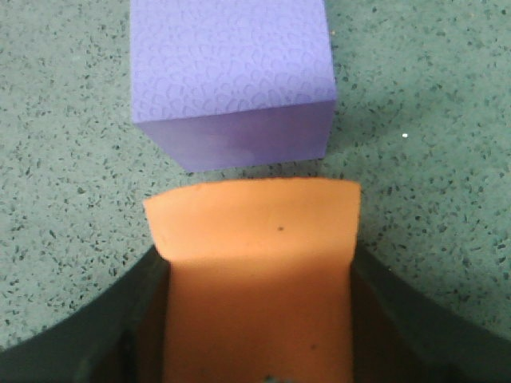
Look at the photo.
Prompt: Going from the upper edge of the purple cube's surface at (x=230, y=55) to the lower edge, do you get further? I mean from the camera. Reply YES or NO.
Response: NO

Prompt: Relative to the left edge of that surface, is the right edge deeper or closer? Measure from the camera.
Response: closer

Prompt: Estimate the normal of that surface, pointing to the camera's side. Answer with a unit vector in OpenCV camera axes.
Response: (-0.12, -0.19, -0.97)

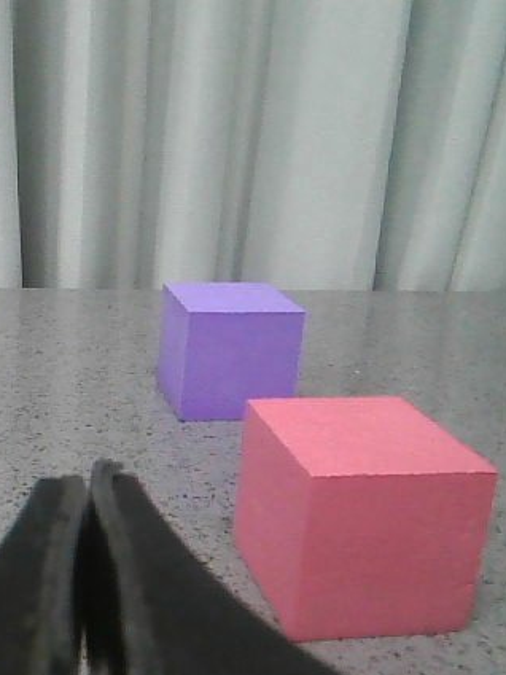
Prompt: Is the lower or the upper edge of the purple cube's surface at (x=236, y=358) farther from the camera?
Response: lower

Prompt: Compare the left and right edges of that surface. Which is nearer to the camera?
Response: left

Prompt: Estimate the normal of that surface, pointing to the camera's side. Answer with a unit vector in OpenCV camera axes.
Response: (0.30, 0.32, -0.90)

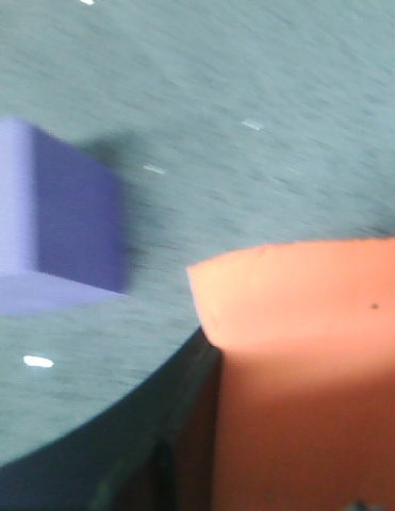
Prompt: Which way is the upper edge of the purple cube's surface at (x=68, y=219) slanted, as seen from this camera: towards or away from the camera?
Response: away

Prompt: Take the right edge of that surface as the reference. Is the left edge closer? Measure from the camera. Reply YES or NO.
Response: YES

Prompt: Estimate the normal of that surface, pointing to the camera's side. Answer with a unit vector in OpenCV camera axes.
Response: (0.90, -0.19, -0.40)

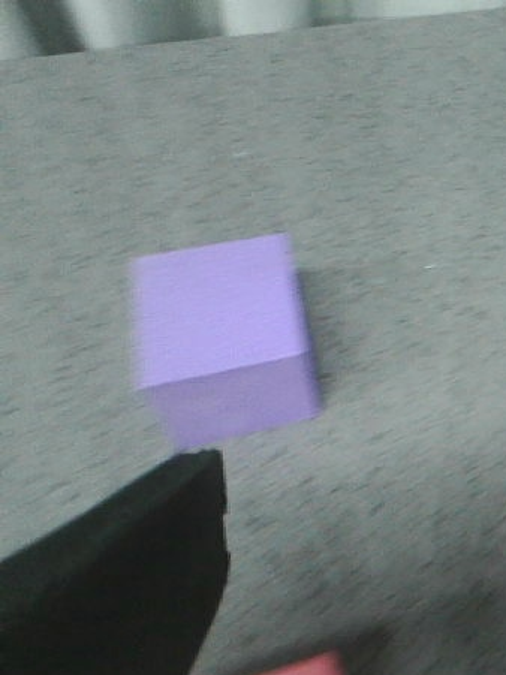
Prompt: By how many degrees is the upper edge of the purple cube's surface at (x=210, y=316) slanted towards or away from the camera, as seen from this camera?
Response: away by 33 degrees

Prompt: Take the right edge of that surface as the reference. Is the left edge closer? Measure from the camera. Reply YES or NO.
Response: NO

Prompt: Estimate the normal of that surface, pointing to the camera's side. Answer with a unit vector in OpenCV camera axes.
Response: (-0.20, -0.50, -0.84)

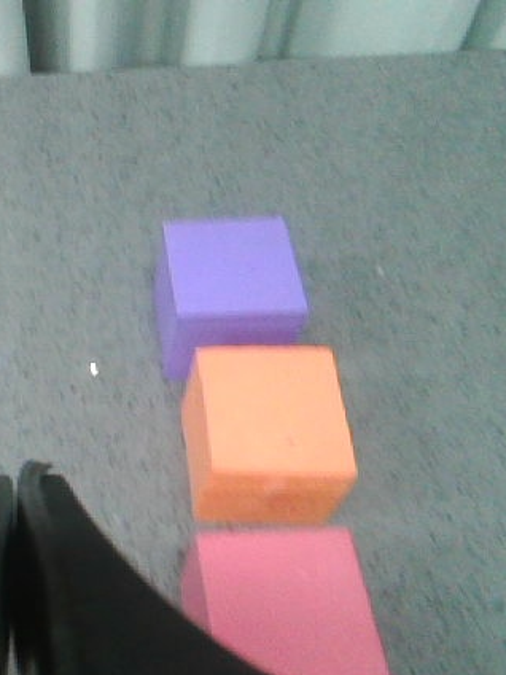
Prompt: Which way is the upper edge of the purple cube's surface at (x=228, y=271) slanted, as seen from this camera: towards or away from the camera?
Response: away

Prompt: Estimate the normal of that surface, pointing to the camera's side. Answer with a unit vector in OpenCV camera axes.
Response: (0.16, -0.57, -0.81)

